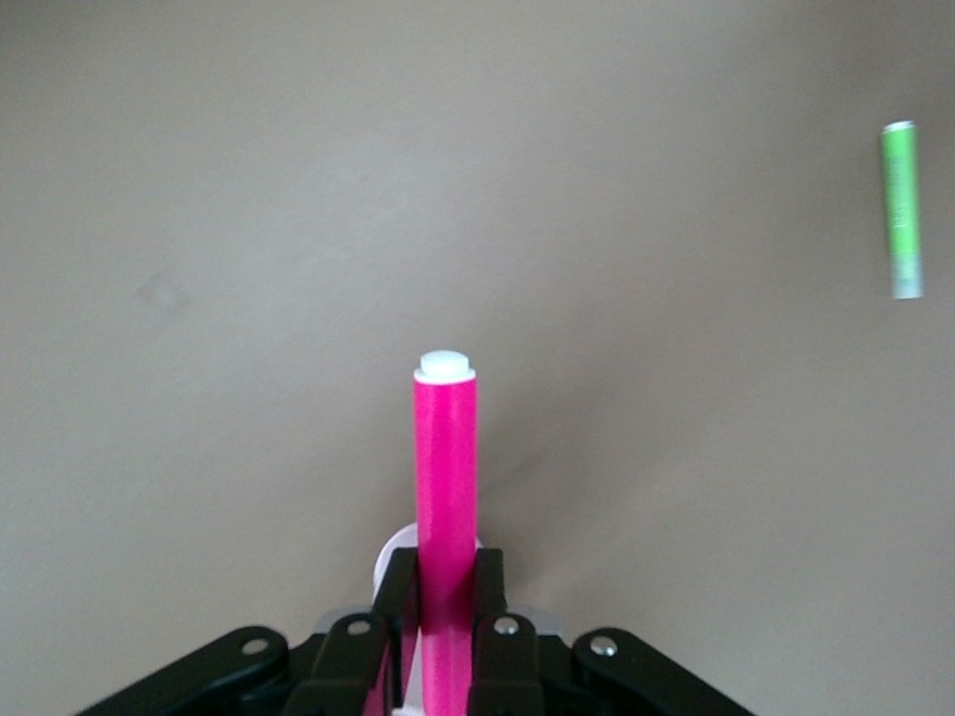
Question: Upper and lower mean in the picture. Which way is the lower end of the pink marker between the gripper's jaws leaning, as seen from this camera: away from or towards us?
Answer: away

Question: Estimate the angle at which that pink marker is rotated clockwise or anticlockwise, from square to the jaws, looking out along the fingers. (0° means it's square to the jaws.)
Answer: 1° clockwise

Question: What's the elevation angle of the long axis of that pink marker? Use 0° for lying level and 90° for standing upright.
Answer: 1°

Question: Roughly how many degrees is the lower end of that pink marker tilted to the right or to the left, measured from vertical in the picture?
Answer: 0°

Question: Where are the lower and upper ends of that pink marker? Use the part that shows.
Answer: (447, 715) and (444, 351)

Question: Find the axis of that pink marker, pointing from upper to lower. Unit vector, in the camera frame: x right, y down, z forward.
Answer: [0.00, 0.99, 0.14]

